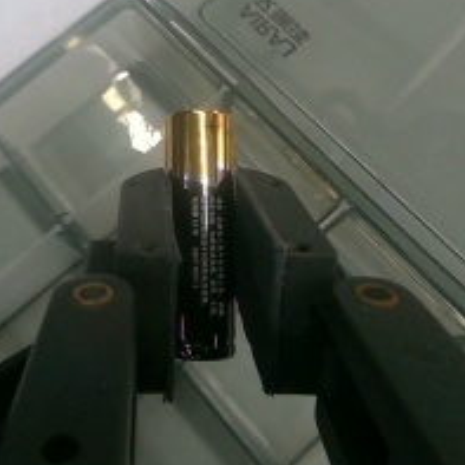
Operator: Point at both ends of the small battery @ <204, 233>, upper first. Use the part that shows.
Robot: <200, 111> and <207, 359>
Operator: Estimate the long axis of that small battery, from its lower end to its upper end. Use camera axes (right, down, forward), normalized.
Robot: [-0.03, -1.00, 0.05]
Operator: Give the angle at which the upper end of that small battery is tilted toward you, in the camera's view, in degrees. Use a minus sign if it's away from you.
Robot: -3
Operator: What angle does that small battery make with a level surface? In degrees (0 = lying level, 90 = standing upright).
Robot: 9 deg.
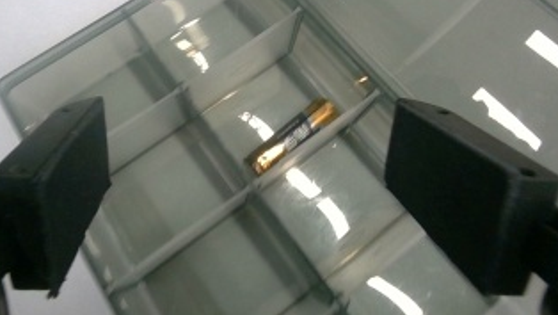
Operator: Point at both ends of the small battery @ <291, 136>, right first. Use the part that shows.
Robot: <331, 103> and <251, 168>
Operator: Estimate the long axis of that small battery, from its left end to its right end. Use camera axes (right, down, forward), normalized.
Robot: [0.73, -0.61, 0.31]
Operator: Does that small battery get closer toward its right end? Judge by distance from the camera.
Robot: Nope.
